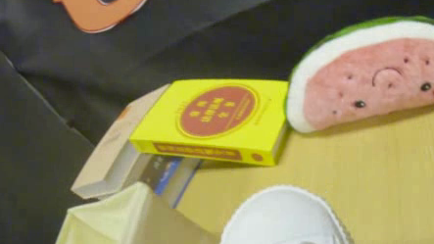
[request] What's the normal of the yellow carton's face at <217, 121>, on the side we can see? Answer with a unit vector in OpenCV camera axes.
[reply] (-0.27, -0.71, -0.66)
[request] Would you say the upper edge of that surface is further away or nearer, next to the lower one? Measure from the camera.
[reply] further away
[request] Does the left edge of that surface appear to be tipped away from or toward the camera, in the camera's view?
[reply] away
